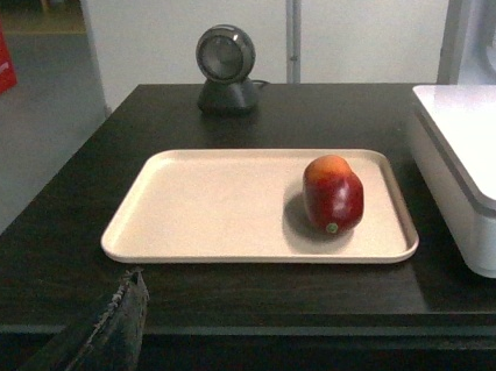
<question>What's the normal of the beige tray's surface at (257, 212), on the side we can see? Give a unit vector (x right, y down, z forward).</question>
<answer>[-0.06, -0.87, -0.49]</answer>
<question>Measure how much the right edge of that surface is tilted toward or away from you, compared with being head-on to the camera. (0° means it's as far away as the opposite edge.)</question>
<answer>6° toward</answer>
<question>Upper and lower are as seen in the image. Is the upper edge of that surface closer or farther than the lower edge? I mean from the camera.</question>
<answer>Farther</answer>
